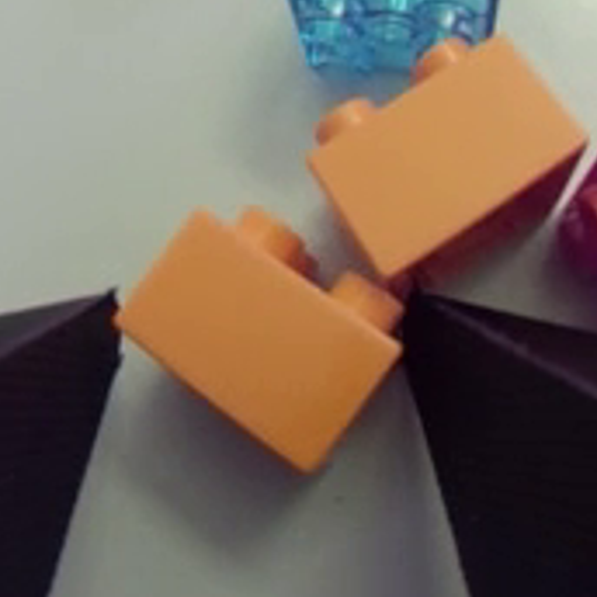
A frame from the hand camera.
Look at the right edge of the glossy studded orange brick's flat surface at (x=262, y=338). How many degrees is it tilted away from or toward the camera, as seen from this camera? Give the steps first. Normal (right, down, forward): x=-0.17, y=-0.10, z=-0.98
Result: toward the camera by 12 degrees
